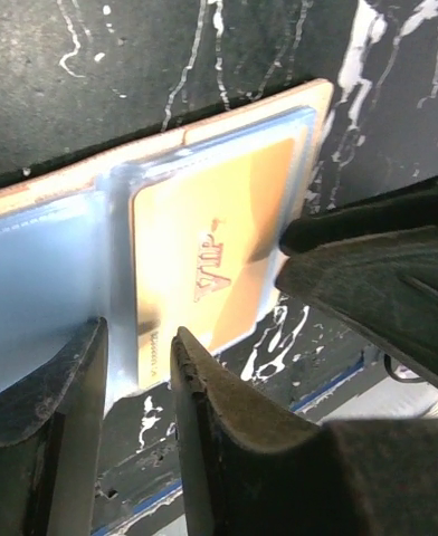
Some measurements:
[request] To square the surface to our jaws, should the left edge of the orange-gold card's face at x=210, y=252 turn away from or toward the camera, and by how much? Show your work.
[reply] Normal (right, down, forward): (0.64, 0.54, -0.55)
Line between the fingertips: (0.99, 0.00, 0.16)
Result: Turn it away from the camera by 33°.
